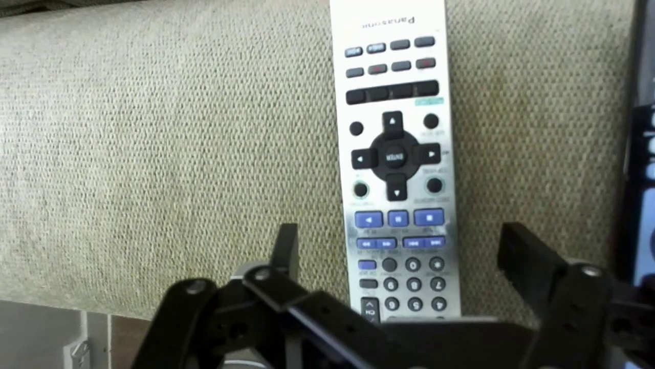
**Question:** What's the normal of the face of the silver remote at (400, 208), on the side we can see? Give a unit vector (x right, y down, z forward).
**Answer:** [-0.27, 0.06, -0.96]

